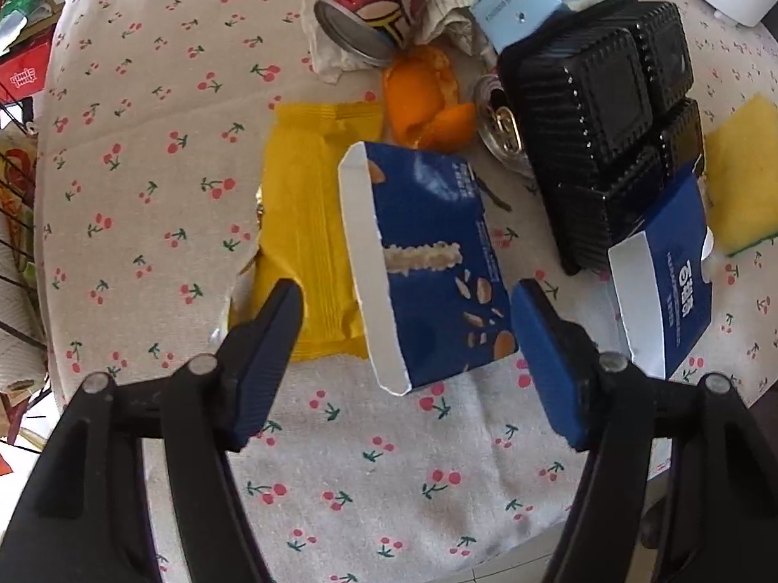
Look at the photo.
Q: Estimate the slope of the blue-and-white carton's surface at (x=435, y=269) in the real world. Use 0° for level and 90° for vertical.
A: 27°
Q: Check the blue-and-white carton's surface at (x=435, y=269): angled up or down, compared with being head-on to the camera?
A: Up
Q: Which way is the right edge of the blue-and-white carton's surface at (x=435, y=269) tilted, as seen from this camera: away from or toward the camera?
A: Away
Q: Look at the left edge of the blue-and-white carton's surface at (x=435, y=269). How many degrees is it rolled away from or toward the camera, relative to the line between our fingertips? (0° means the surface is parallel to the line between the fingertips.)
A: 31° toward
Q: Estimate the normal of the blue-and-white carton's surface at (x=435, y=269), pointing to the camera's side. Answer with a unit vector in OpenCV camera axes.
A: (0.49, -0.15, -0.86)
